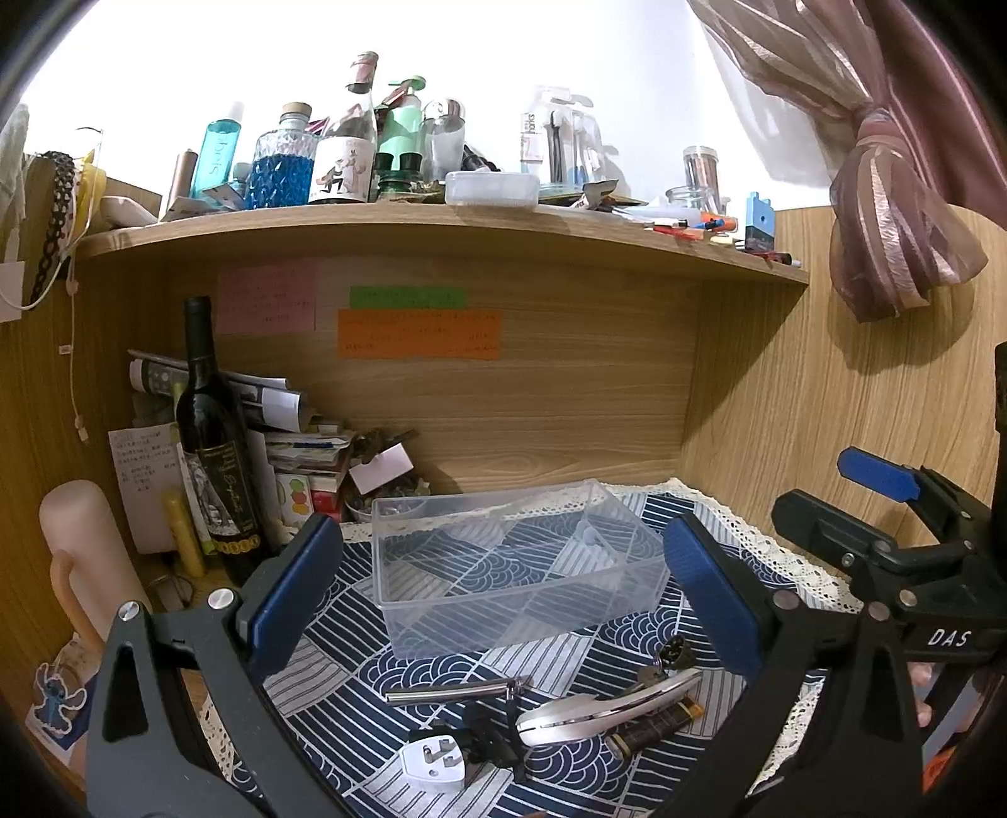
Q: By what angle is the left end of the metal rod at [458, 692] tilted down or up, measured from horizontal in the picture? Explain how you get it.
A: Ends: left [383, 697]; right [532, 680]
Result: down by 6 degrees
